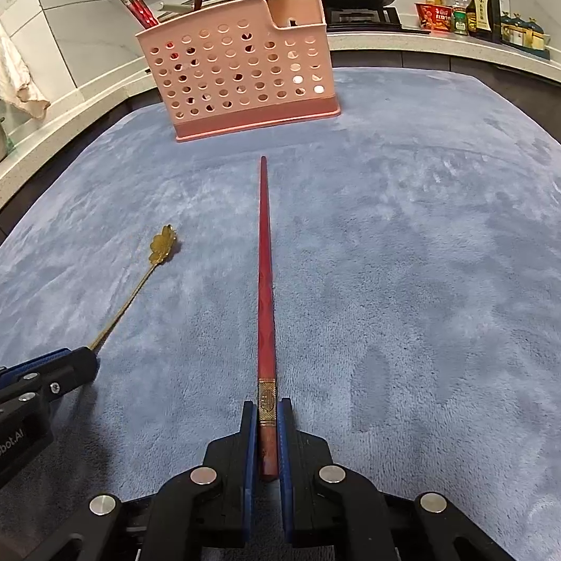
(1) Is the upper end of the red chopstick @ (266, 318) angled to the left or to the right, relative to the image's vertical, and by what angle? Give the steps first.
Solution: Ends: upper (262, 156); lower (269, 480)
Result: To the left by 1°
